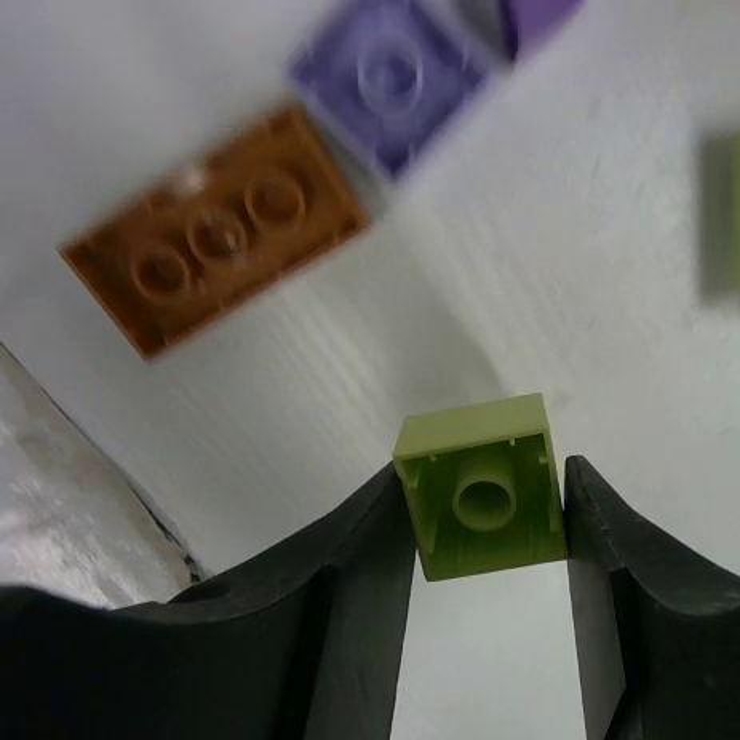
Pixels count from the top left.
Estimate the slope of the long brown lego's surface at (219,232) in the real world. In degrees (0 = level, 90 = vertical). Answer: 2 degrees
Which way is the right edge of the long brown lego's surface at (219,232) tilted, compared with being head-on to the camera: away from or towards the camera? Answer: towards
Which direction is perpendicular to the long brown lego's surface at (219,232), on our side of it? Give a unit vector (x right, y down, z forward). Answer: [-0.13, 0.28, -0.95]
